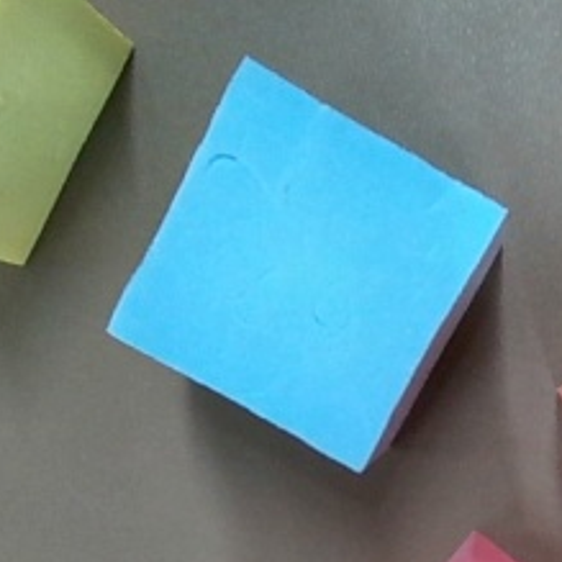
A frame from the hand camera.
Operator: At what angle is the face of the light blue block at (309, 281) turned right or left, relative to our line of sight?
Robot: left by 9°
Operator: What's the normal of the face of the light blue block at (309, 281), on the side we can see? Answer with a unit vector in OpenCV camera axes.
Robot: [-0.19, -0.07, -0.98]
